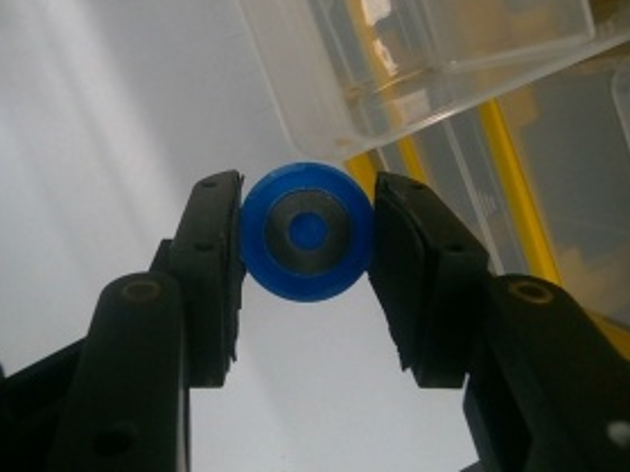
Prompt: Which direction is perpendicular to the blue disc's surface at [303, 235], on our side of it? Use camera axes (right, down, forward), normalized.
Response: (0.10, 0.14, -0.99)

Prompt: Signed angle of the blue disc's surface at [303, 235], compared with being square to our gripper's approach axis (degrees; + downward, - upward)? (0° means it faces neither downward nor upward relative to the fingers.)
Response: -13

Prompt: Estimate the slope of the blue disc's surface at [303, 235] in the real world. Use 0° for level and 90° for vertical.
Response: 11 degrees.

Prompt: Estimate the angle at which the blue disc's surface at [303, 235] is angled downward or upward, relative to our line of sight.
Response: 8 degrees down.

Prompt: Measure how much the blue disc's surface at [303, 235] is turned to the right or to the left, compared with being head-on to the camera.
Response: 4 degrees right.

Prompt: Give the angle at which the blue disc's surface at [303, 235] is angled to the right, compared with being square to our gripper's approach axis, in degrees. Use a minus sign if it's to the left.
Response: 0

